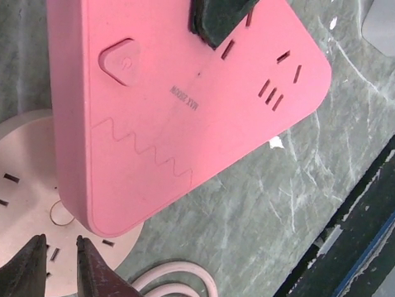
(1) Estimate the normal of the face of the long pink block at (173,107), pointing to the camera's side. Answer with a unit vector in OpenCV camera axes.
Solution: (0.67, 0.28, -0.69)
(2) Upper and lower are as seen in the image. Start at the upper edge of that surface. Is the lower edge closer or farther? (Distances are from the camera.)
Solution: farther
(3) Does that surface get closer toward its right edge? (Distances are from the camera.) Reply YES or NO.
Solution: NO
